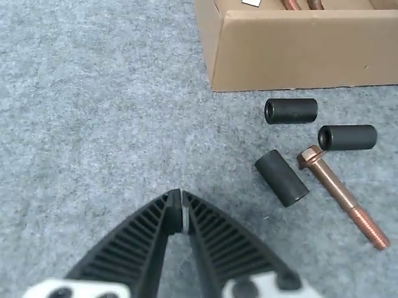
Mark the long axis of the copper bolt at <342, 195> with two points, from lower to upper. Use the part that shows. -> <385, 248> and <304, 150>
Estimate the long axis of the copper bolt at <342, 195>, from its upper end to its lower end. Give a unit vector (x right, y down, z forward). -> (0.55, 0.79, -0.27)
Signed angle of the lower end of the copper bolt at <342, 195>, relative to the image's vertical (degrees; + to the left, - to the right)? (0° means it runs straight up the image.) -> -40
